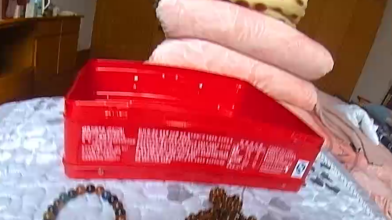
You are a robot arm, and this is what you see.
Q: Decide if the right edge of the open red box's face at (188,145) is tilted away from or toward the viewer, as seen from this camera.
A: Away.
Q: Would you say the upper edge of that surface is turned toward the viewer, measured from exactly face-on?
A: Yes.
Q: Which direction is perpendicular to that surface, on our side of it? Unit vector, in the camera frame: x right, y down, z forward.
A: (0.24, 0.33, -0.91)
